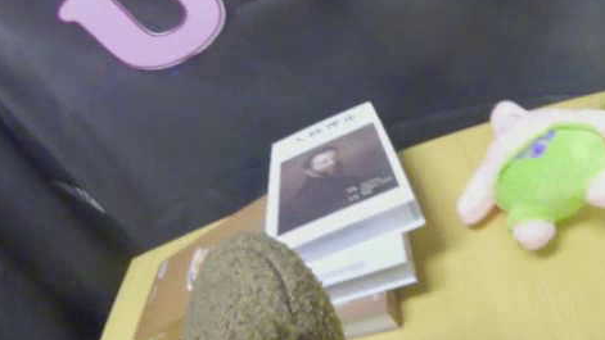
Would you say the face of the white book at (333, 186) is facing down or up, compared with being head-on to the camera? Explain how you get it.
Normal (right, down, forward): [-0.49, -0.75, -0.45]
Result: Up.
